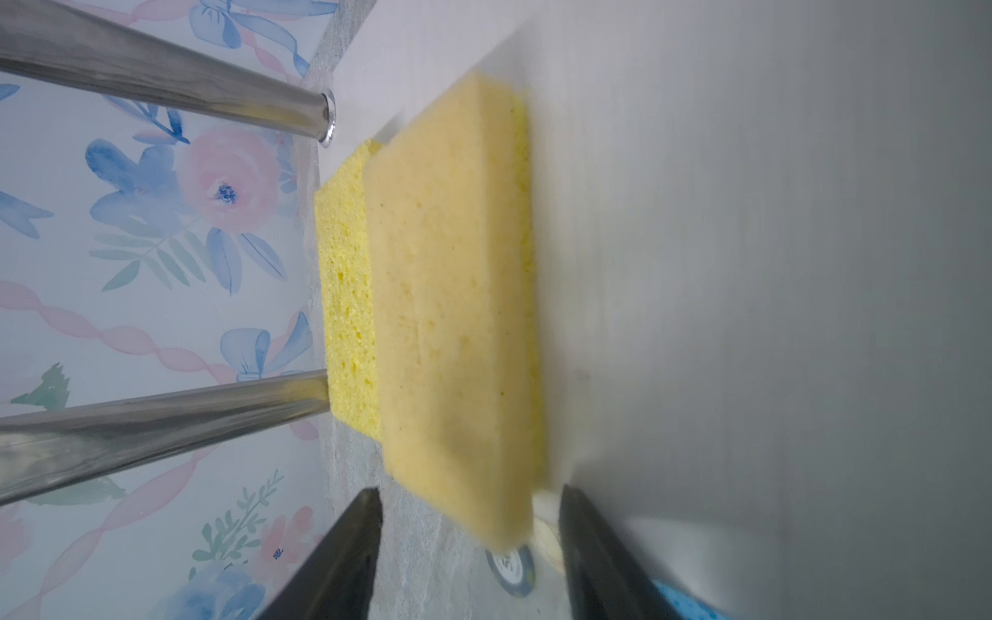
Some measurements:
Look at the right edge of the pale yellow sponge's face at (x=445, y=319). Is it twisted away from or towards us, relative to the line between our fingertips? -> towards
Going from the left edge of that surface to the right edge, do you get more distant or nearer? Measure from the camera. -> nearer
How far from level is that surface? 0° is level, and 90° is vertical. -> 1°
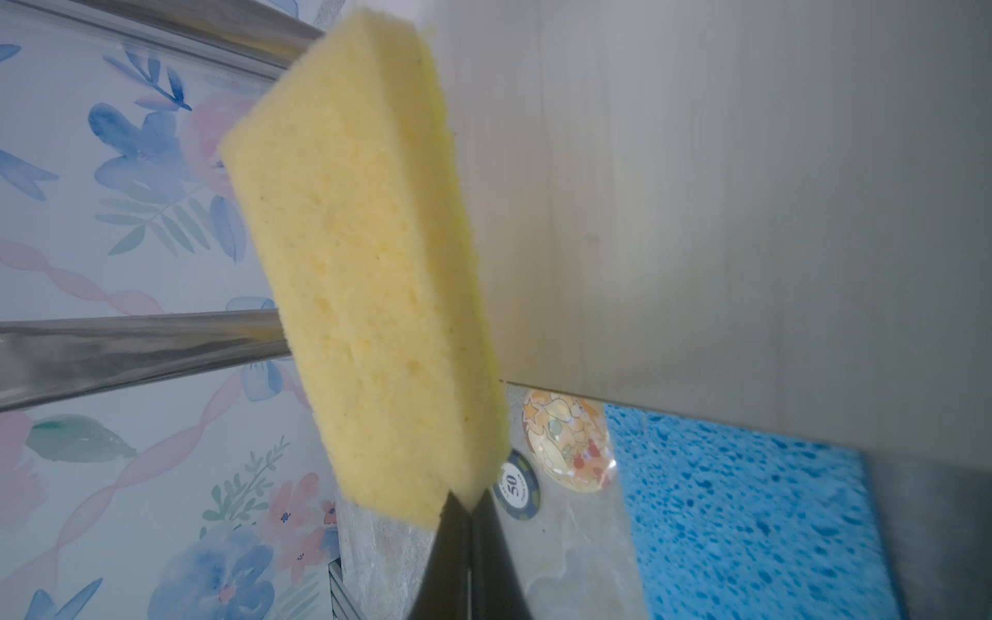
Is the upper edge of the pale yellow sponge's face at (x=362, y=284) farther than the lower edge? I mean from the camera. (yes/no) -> no
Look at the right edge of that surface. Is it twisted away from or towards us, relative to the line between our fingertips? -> towards
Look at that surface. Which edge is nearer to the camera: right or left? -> right
